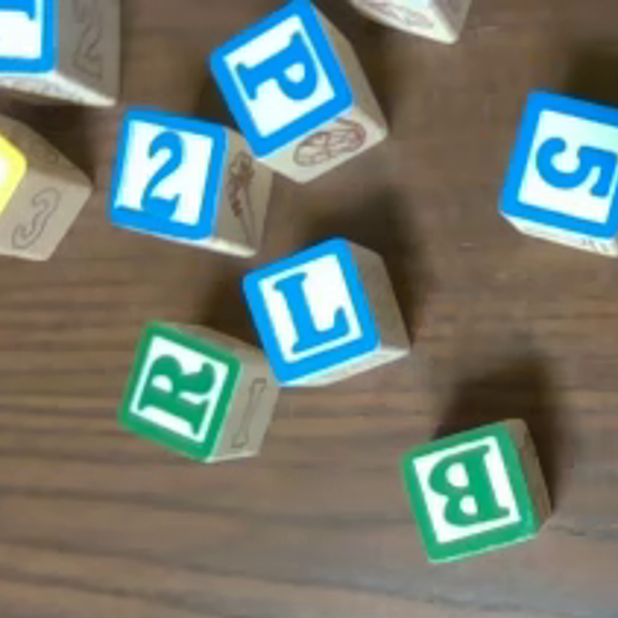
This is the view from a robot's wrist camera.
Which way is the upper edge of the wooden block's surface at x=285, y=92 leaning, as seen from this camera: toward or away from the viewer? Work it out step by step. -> Normal (right, down, forward): x=-0.37, y=-0.07, z=-0.93
Result: away from the viewer
